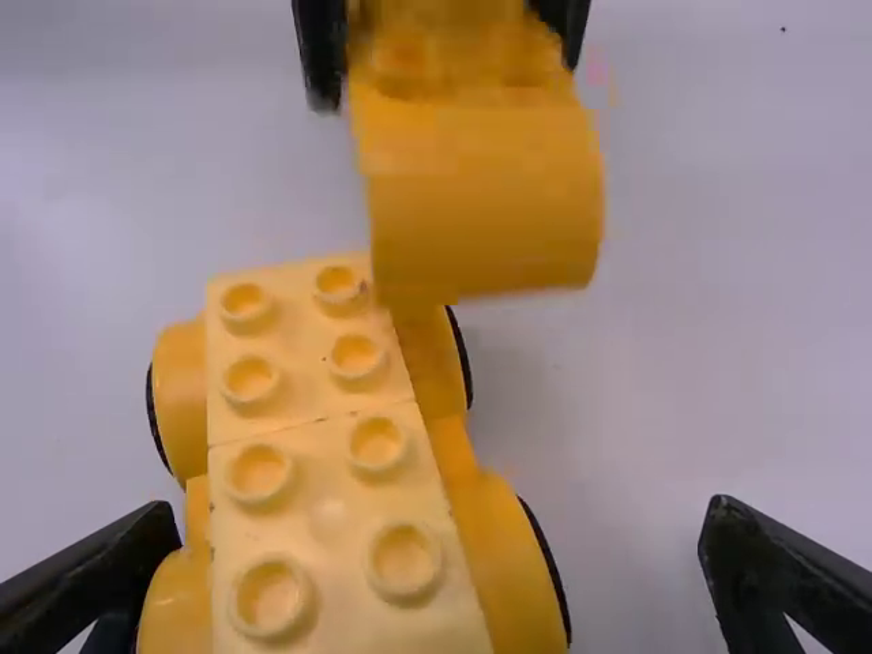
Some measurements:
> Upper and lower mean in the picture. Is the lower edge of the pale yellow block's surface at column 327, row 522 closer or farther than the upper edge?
Closer
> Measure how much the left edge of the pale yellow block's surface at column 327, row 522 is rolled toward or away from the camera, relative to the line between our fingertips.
2° toward
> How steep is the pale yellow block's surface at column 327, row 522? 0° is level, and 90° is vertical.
2°
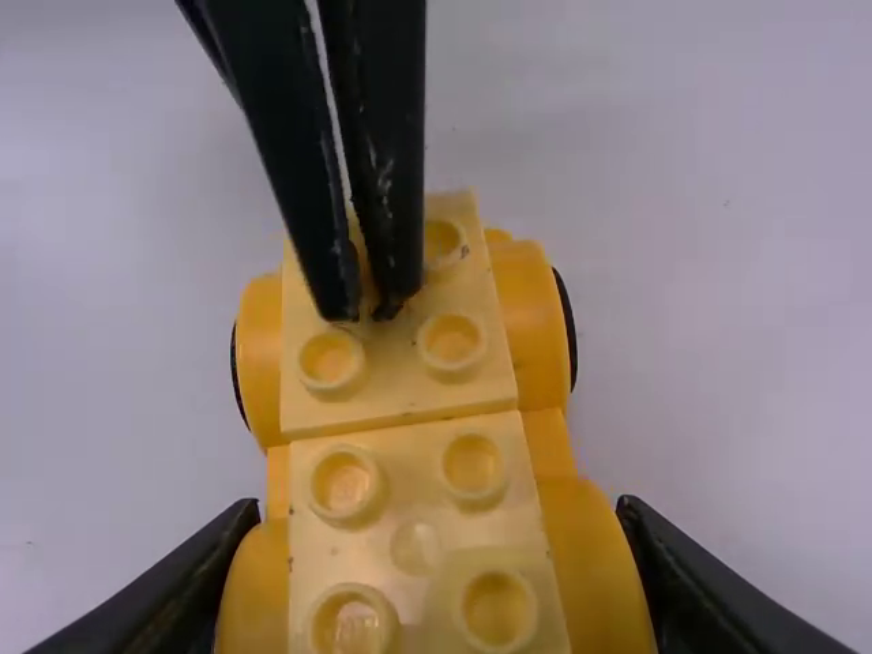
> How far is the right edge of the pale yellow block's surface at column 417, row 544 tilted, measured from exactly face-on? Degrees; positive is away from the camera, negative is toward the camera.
-6
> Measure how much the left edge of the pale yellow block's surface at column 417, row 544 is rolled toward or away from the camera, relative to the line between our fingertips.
3° away
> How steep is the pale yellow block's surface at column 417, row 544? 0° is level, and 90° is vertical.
2°
